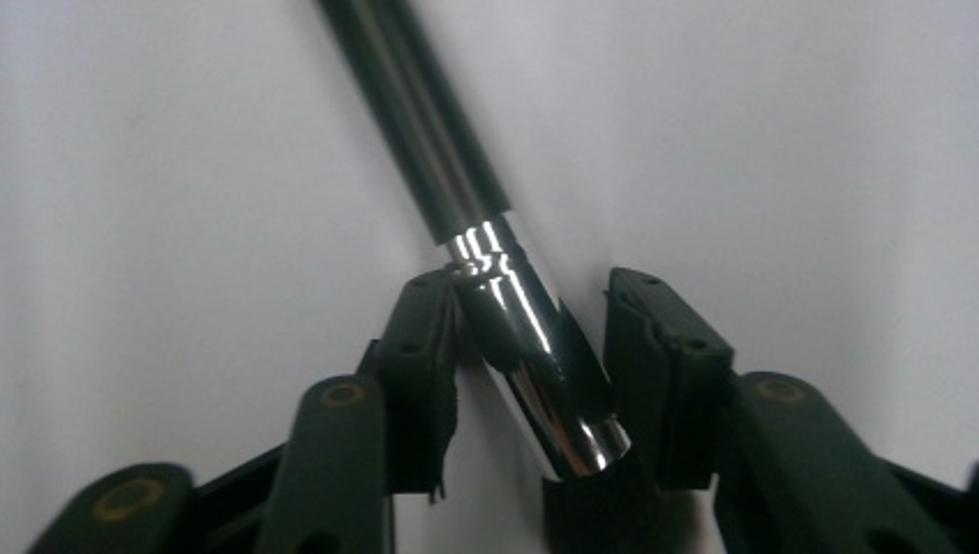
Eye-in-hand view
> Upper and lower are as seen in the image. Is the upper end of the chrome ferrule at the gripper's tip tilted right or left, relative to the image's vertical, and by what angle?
Left by 26 degrees
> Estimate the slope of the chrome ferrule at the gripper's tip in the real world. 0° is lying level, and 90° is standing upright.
4 degrees
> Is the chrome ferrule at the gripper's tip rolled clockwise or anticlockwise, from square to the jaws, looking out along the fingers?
Anticlockwise
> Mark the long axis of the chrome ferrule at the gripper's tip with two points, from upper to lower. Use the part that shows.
x=473, y=226 and x=595, y=473
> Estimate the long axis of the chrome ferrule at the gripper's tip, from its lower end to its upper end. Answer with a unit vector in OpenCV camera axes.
x=-0.44, y=-0.90, z=-0.04
